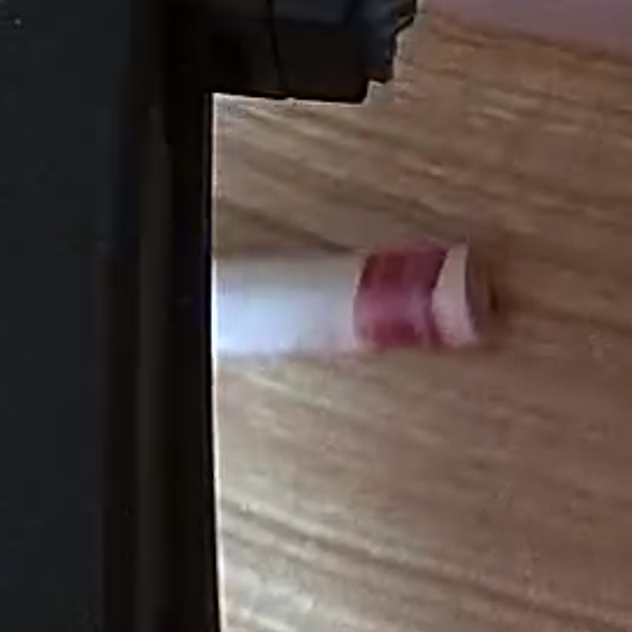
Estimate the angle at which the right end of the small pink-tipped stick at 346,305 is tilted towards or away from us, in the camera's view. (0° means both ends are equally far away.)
27° towards

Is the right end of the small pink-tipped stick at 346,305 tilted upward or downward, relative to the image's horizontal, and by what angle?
5° up

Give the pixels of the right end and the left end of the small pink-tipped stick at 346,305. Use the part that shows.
484,289 and 206,313

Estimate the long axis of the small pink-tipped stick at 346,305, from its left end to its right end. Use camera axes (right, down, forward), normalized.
x=0.88, y=-0.11, z=-0.46

